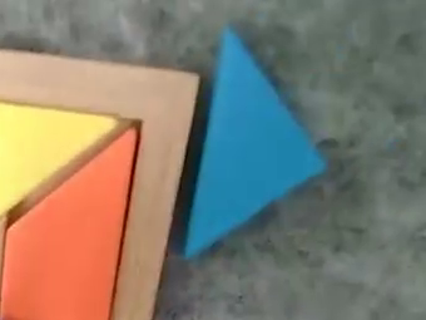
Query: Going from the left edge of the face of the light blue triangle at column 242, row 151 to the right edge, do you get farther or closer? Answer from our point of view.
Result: Farther.
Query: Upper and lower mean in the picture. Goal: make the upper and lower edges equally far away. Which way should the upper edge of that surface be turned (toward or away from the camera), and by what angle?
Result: Turn it 6 deg away from the camera.
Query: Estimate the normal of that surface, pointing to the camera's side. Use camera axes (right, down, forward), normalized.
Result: (0.13, 0.11, -0.99)
